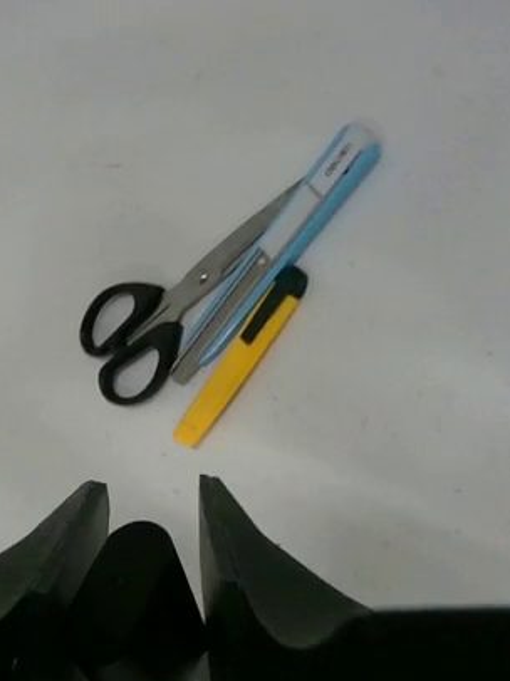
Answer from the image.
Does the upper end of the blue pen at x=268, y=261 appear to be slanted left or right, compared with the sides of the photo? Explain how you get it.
Ends: upper x=371, y=130; lower x=176, y=379
Result: Right

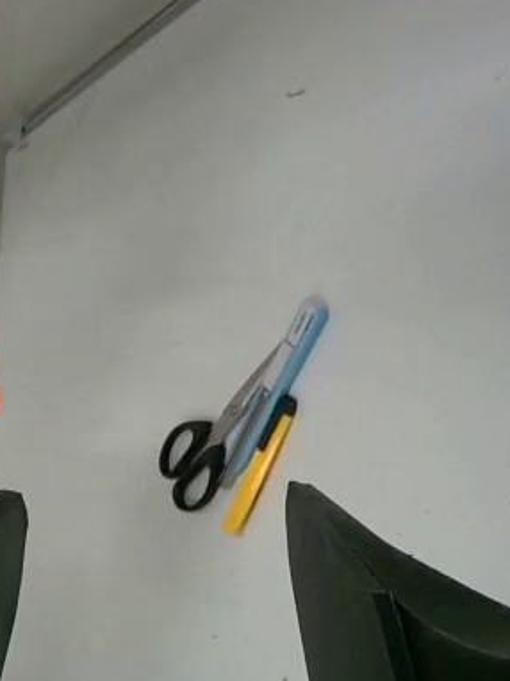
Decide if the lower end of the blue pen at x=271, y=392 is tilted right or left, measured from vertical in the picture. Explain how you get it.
Ends: lower x=224, y=486; upper x=319, y=297
Result: Left

